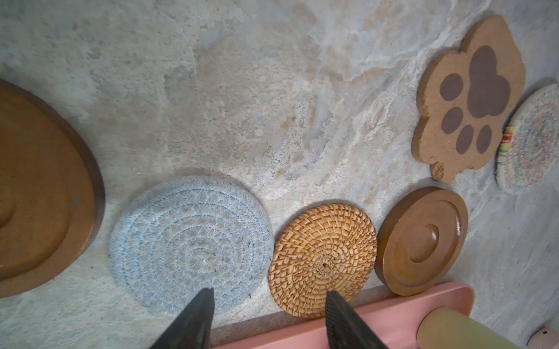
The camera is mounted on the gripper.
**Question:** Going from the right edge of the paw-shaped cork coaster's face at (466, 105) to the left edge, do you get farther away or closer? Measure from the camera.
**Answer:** Closer

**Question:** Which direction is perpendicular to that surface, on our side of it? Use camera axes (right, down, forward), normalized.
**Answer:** [0.32, 0.21, -0.93]

